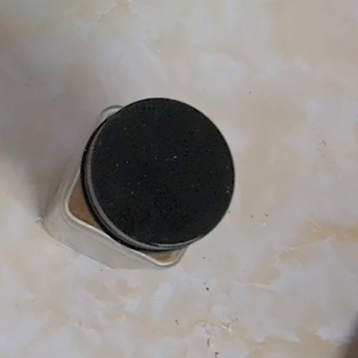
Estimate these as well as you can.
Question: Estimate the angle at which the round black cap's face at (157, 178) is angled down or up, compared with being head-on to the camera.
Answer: 8° up

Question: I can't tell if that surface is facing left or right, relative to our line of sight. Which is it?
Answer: right

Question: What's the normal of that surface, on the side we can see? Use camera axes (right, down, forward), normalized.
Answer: x=0.33, y=-0.13, z=-0.93

